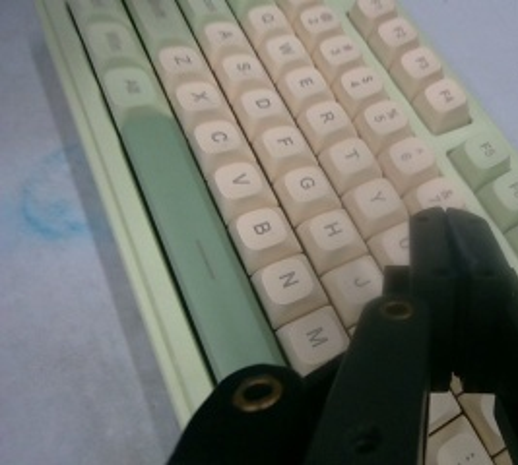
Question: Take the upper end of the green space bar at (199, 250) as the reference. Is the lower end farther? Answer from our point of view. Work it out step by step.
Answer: Ends: lower (253, 379); upper (141, 111)
Axis, upper to lower (right, down, forward): (0.37, 0.80, -0.47)
Result: no

